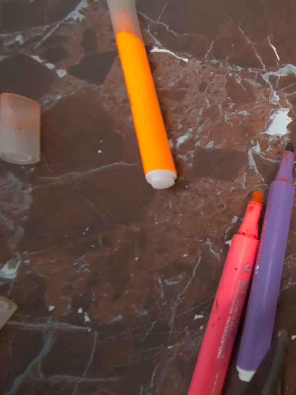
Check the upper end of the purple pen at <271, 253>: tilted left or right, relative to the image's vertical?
right
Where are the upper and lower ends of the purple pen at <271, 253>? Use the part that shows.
<290, 143> and <248, 381>
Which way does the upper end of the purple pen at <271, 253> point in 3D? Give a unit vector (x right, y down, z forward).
[0.25, -0.96, 0.12]
